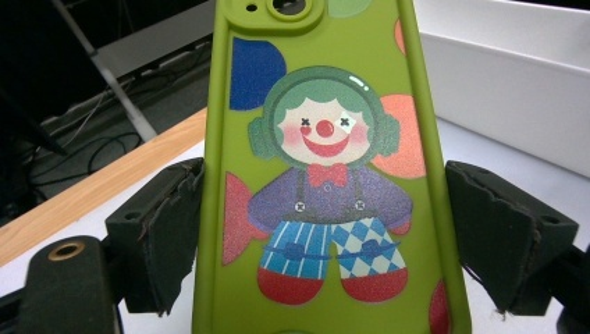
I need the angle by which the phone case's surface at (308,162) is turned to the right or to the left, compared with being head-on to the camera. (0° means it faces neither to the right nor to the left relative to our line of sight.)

3° right

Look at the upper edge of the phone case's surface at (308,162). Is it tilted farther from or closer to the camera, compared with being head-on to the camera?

Farther

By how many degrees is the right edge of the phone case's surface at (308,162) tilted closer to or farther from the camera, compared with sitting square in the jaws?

1° farther

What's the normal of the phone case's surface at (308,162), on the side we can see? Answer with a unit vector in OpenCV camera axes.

(0.01, -0.30, -0.95)

